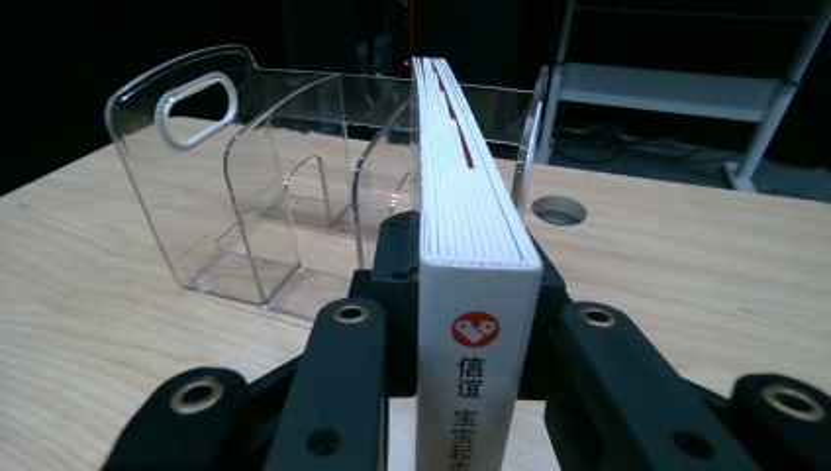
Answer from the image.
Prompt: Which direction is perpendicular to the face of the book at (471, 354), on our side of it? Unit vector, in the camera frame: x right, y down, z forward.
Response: [0.00, 0.47, -0.88]

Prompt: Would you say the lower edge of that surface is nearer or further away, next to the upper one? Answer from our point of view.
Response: further away

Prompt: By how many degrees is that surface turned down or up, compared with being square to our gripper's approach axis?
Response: 10° down

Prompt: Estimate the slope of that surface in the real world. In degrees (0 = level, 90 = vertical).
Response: 80°

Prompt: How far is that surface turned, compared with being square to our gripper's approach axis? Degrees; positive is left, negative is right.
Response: 0

